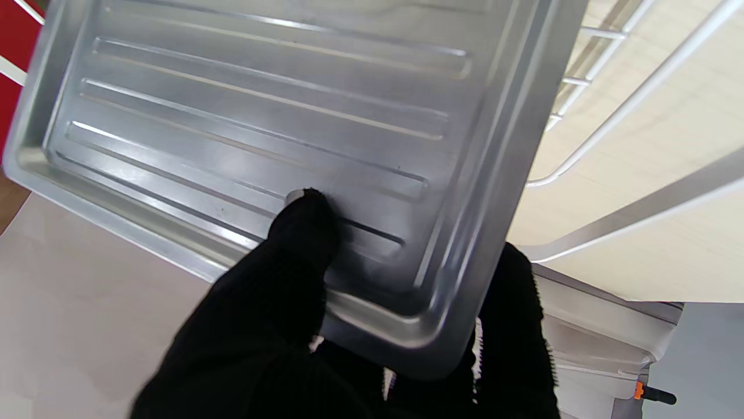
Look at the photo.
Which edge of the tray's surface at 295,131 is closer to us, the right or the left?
right
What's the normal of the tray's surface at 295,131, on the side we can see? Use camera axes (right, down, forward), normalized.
(-0.25, 0.00, -0.97)
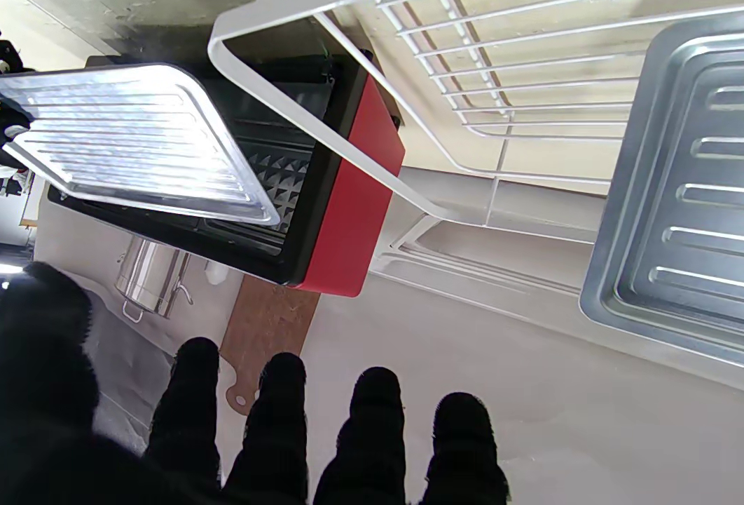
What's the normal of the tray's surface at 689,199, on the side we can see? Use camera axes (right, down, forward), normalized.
(-0.56, 0.26, -0.79)
